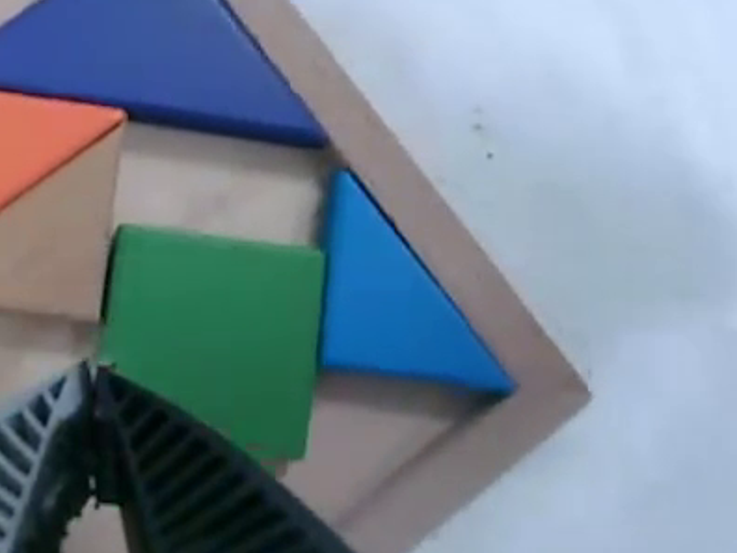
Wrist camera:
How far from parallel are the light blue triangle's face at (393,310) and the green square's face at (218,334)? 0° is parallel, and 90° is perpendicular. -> 3 degrees
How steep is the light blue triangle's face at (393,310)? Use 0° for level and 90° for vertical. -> 2 degrees
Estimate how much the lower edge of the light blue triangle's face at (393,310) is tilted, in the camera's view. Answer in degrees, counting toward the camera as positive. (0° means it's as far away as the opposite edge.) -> 1
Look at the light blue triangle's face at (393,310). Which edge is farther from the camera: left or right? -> right
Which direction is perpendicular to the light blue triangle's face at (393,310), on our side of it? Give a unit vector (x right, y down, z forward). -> x=0.38, y=-0.06, z=-0.92
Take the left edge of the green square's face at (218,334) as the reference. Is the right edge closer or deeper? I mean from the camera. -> deeper
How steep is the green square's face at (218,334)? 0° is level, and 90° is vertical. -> 2 degrees
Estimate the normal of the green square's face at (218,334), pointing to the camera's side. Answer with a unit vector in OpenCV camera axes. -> x=0.34, y=-0.03, z=-0.94
